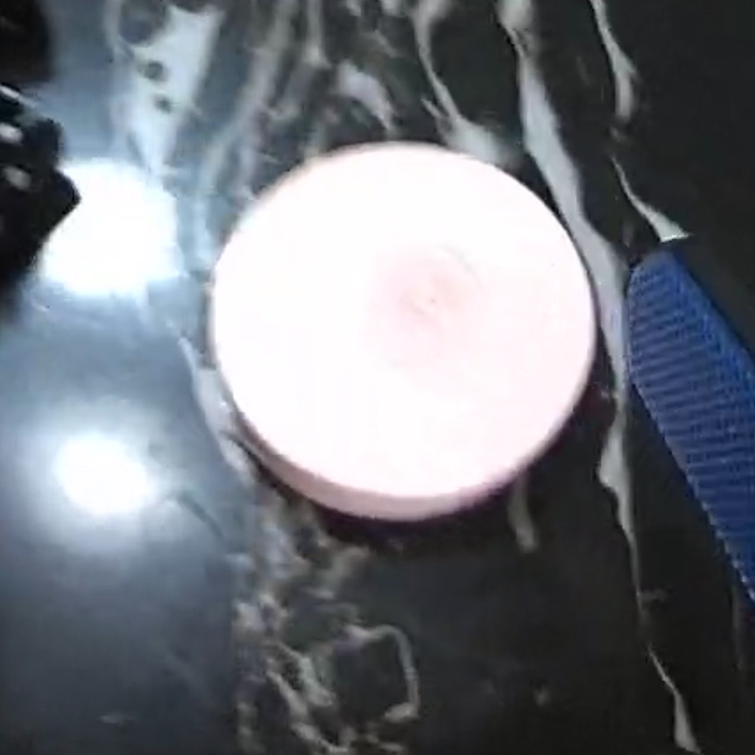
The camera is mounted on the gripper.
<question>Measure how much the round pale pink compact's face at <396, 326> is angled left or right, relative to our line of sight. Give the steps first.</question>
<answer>Normal (right, down, forward): x=0.07, y=-0.30, z=-0.95
Result: 5° right.</answer>
